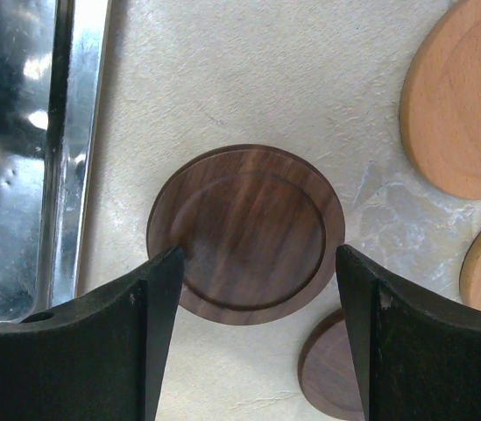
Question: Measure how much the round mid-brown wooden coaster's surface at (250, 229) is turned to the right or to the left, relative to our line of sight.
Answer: Right by 3°

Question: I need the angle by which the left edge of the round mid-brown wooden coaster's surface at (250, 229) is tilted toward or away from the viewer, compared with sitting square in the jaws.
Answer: Toward by 5°

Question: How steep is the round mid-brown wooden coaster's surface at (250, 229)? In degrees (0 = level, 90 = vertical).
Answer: 2°

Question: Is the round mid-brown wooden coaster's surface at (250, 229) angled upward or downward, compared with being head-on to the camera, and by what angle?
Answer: Down by 25°

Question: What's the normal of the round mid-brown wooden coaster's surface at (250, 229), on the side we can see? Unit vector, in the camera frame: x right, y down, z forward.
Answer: (0.02, 0.37, -0.93)

